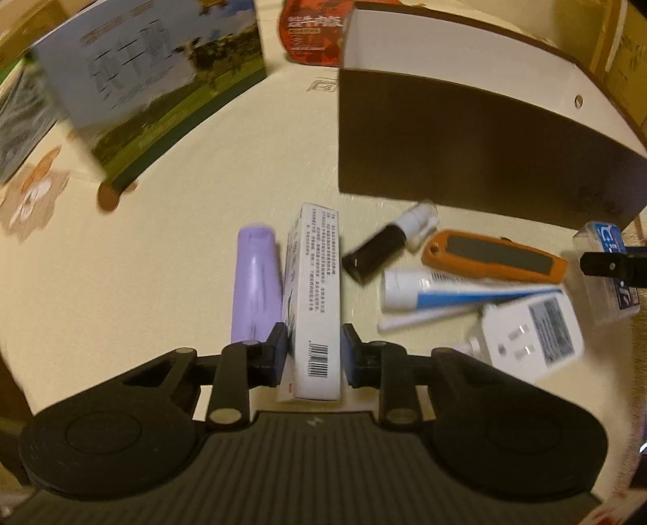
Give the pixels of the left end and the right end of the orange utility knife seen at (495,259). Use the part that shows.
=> (423,247) and (566,272)
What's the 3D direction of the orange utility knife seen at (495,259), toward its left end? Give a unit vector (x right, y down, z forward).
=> [-0.99, -0.15, 0.08]
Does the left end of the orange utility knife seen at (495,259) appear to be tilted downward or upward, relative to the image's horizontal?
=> Up
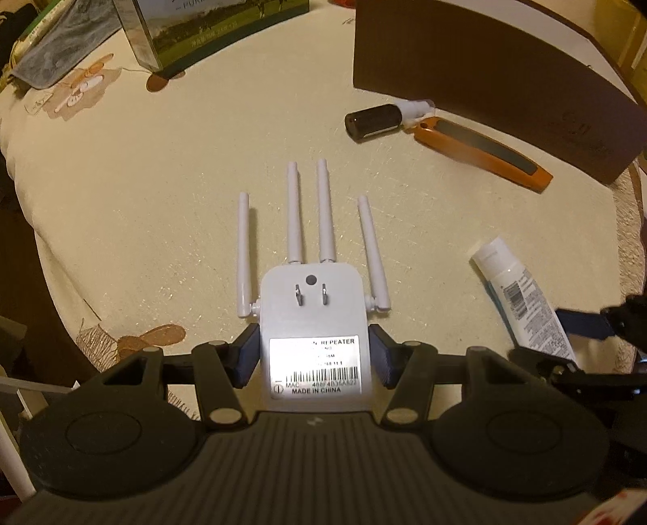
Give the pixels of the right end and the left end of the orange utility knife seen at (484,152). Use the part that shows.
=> (549,185) and (415,124)
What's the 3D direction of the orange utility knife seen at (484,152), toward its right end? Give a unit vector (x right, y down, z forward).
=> [0.93, 0.34, -0.11]
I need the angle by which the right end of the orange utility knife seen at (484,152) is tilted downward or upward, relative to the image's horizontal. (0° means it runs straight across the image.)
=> Down by 24°
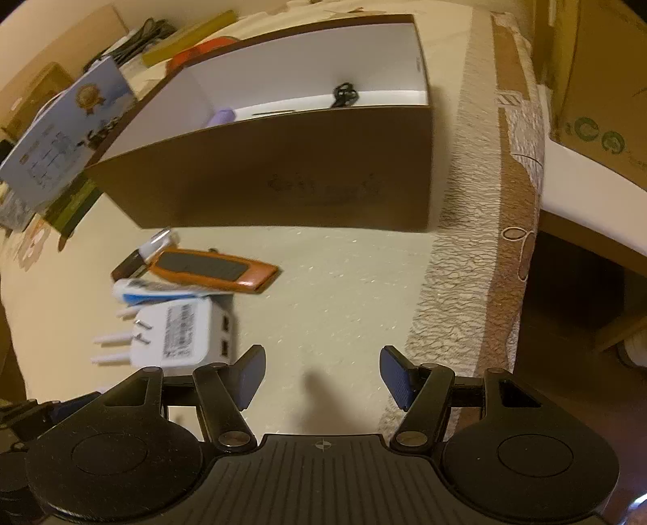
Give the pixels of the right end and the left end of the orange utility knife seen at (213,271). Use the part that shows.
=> (277,281) and (149,260)
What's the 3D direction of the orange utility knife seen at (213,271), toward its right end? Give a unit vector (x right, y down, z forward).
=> [0.96, 0.12, -0.26]
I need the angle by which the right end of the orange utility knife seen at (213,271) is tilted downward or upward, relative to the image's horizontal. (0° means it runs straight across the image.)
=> Down by 9°
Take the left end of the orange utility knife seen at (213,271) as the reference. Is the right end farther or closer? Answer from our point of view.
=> Closer
